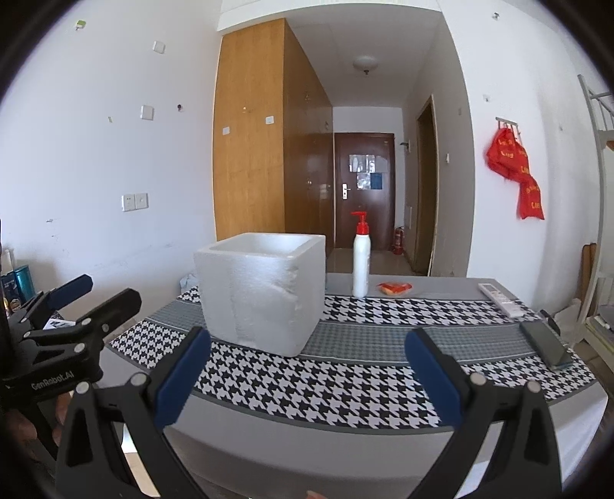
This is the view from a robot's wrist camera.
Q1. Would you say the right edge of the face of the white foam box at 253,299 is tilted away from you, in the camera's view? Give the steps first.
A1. Normal (right, down, forward): [-0.25, 0.23, -0.94]
Result: nope

